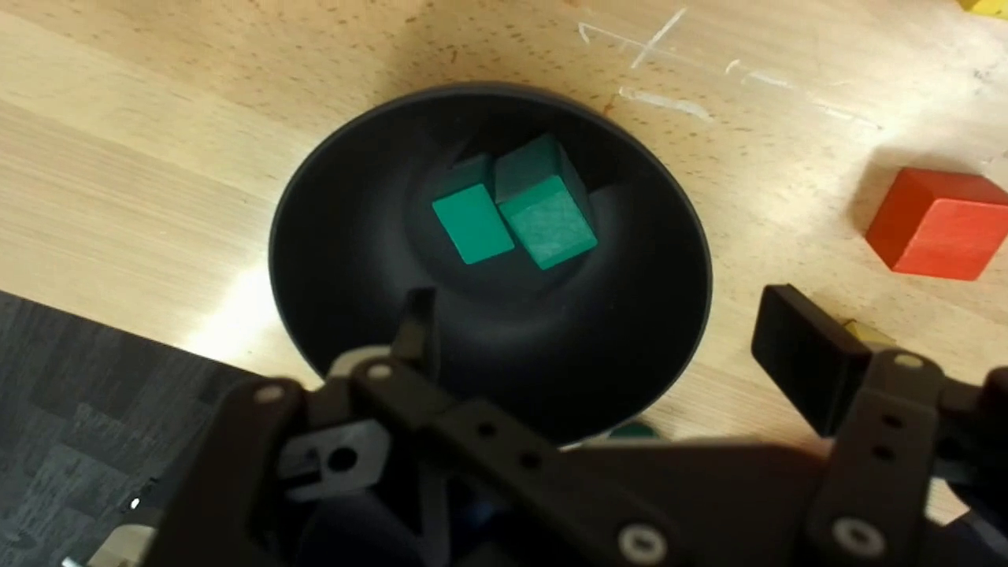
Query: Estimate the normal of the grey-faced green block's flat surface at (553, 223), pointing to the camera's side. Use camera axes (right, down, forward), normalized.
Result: x=-0.11, y=0.57, z=-0.81
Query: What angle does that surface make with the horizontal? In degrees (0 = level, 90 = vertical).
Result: 3 degrees
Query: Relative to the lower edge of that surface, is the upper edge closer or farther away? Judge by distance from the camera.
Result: closer
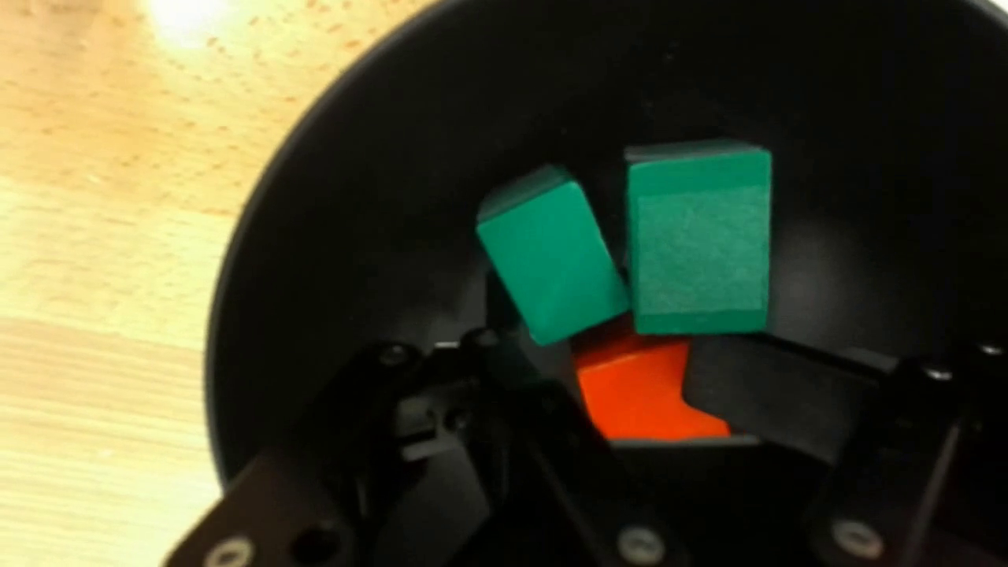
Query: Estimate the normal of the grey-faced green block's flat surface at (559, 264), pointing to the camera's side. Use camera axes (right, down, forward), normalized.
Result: x=-0.05, y=0.25, z=-0.97
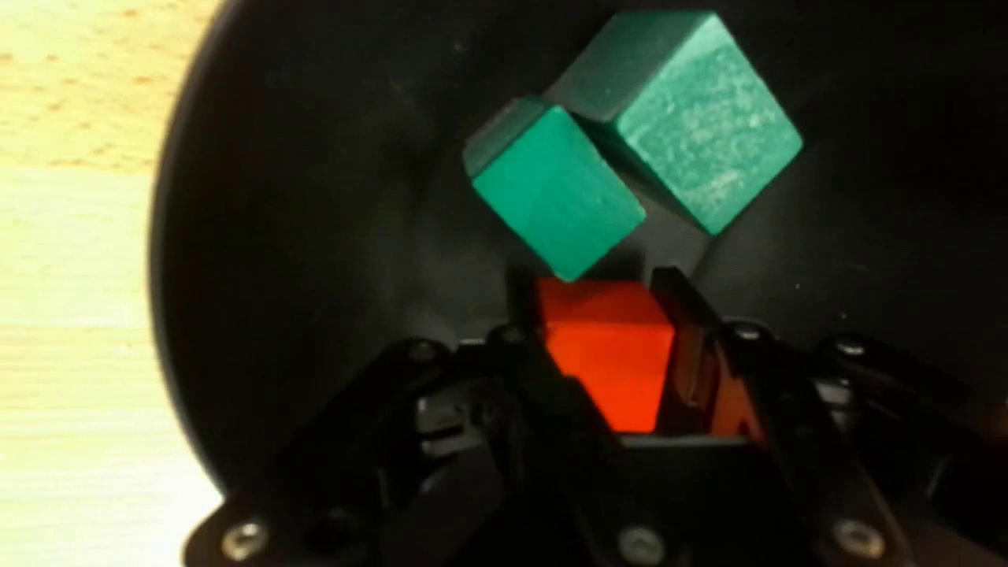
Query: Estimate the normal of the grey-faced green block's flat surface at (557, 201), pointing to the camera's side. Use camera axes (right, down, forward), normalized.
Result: x=0.16, y=0.29, z=-0.94
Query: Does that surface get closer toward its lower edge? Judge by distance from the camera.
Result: no
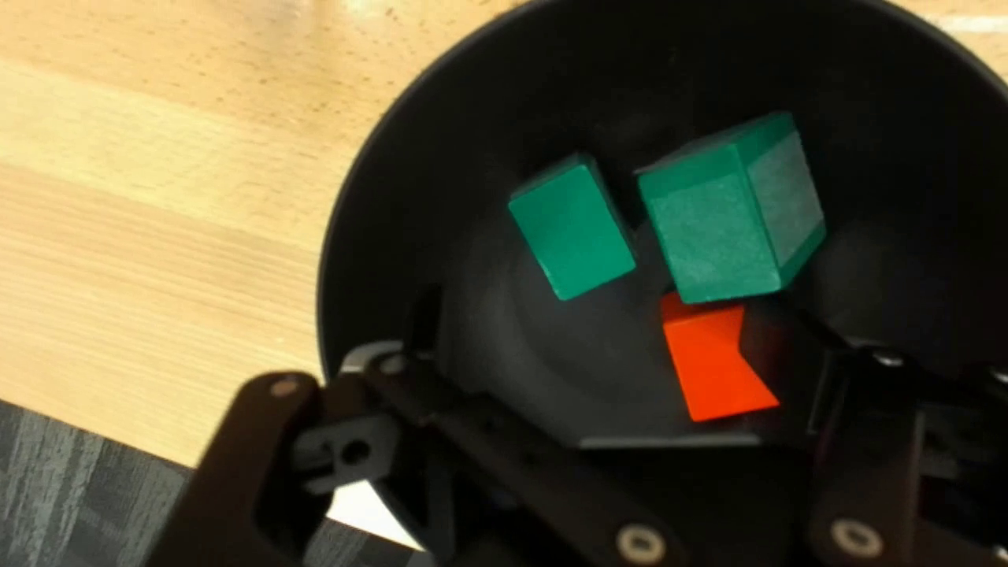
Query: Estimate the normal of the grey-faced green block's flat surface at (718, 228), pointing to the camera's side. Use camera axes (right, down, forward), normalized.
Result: x=-0.49, y=0.42, z=-0.76
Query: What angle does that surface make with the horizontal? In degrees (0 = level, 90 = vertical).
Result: 19 degrees
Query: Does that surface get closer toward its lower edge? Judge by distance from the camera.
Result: no
